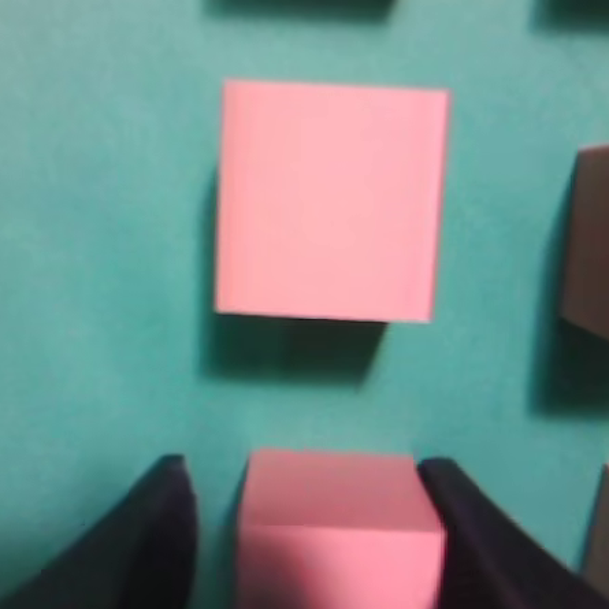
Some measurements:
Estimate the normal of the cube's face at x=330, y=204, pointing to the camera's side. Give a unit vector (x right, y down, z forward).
(-0.02, 0.14, -0.99)

